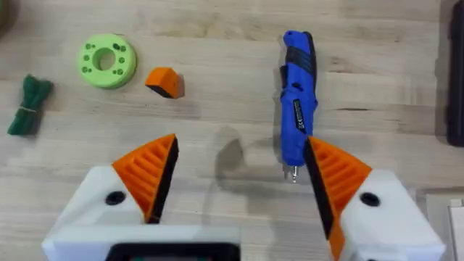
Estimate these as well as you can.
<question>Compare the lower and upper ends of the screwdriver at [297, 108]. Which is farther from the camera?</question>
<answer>The upper end</answer>
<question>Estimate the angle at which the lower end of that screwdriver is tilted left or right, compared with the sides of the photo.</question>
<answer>Left by 5 deg</answer>
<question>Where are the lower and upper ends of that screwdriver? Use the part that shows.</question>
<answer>[291, 181] and [303, 30]</answer>
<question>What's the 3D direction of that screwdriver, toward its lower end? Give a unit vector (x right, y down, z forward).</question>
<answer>(-0.11, 0.99, -0.11)</answer>
